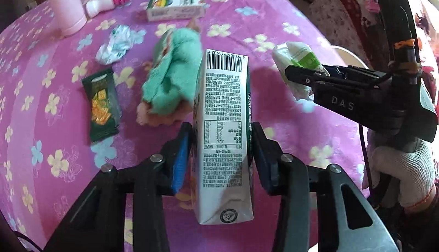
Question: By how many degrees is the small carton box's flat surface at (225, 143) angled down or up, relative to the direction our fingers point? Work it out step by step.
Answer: Normal (right, down, forward): (0.19, -0.16, -0.97)
Fingers: (-0.01, -0.50, 0.87)
Result: up by 39 degrees

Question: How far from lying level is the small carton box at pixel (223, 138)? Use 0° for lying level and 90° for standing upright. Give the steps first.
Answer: Ends: upper (224, 49); lower (222, 225)
Axis, lower to upper (right, down, forward): (0.02, -0.99, 0.16)
Up: (0.10, -0.35, -0.93)
Result: 11 degrees

